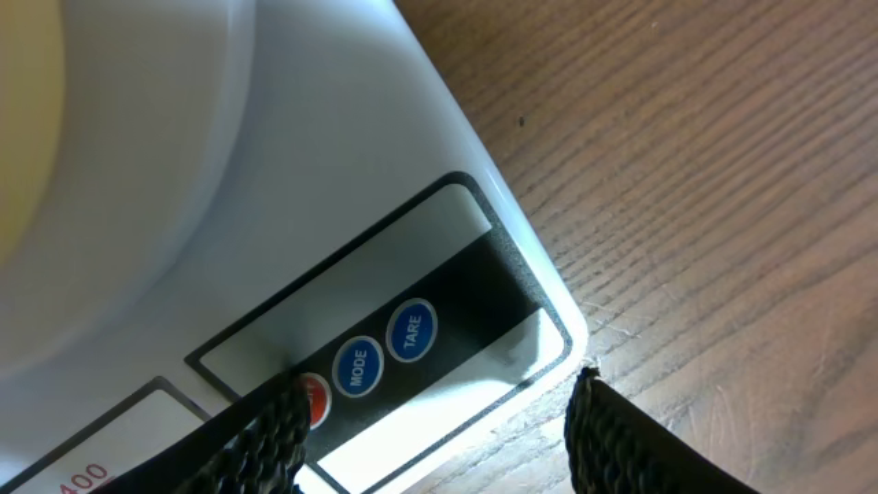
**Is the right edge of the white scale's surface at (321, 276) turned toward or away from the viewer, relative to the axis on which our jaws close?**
away

